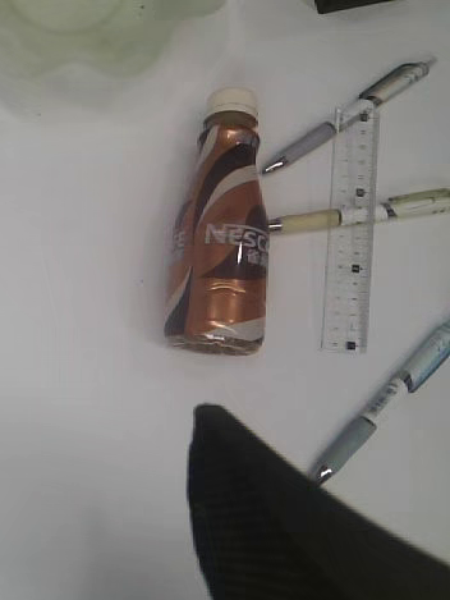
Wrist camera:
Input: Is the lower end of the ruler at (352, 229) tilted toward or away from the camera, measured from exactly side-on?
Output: toward
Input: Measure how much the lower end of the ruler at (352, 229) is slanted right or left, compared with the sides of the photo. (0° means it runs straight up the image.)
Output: left by 3°
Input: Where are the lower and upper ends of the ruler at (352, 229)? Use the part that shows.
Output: (345, 352) and (360, 100)
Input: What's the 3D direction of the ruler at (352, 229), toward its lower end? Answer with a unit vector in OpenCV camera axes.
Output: (-0.09, 0.98, -0.18)
